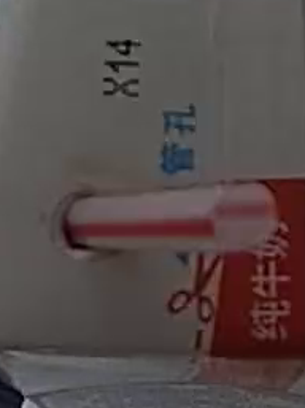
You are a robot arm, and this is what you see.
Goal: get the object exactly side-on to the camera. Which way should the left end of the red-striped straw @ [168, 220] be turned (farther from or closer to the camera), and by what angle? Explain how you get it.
Ends: left [60, 223]; right [276, 215]
Axis, right to left (right, down, forward): [-0.99, 0.04, 0.10]
Result: Turn it 5° closer to the camera
